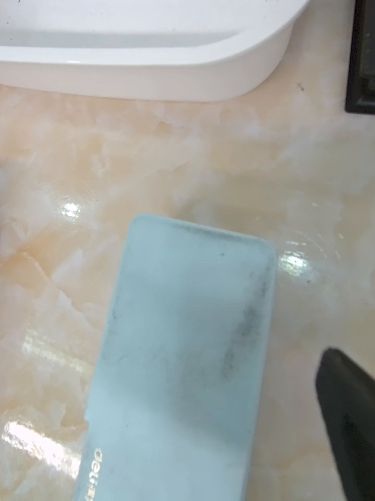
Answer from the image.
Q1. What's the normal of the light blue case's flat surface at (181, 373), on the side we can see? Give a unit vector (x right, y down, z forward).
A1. [-0.20, -0.10, -0.97]

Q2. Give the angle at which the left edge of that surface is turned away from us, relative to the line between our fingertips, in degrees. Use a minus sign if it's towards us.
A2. 18

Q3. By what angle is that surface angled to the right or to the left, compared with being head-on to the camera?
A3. 13° to the left

